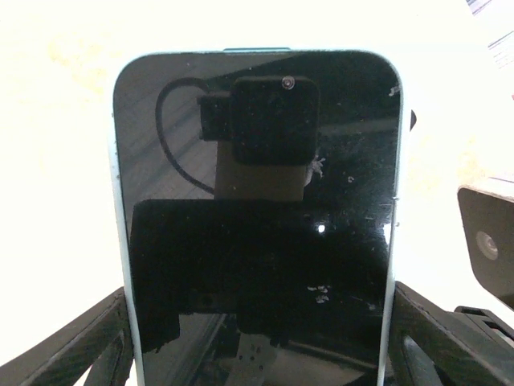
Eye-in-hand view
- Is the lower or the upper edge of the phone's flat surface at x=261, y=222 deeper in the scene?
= Lower.
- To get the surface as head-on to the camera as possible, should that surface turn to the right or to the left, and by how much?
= Turn it left by 1 deg.
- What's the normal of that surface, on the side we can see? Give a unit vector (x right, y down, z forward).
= [0.00, 0.20, -0.98]
